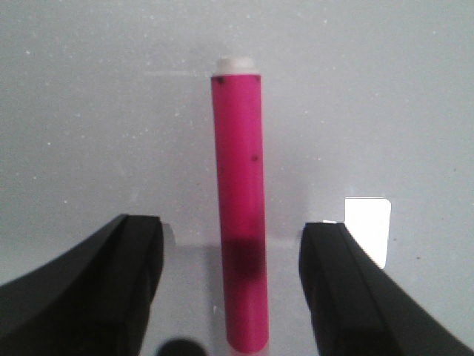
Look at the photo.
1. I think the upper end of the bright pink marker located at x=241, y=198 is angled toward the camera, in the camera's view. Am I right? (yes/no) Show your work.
Ends: upper x=234, y=58; lower x=249, y=353
Axis, lower to upper (right, down, forward): (-0.05, -0.97, -0.23)
Result: Yes
